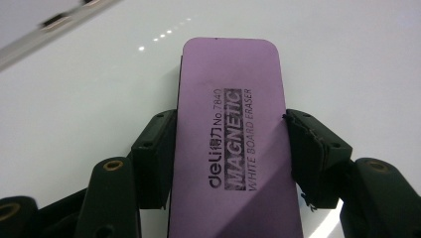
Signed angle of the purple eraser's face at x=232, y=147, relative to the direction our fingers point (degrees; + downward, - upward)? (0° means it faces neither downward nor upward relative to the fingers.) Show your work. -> Normal (right, down, forward): x=0.03, y=-0.37, z=-0.93
Fingers: x=0.00, y=-0.30, z=0.95
Result: -39
